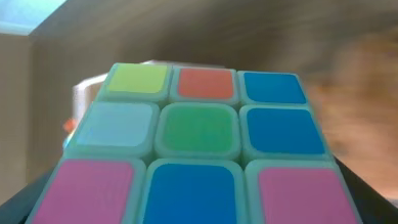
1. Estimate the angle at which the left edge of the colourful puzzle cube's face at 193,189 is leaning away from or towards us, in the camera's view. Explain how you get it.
Normal (right, down, forward): (0.04, -0.76, -0.65)
Result: Towards us by 2°.
